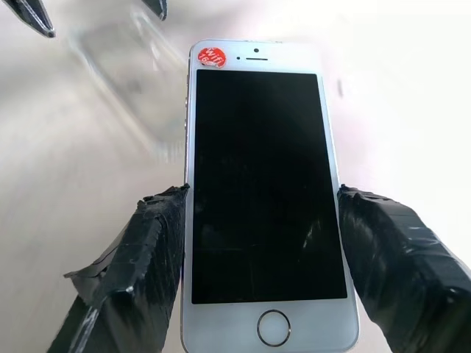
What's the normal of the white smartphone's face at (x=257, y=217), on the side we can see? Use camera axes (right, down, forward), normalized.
(0.07, -0.36, -0.93)
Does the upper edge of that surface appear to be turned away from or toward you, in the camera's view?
Away.
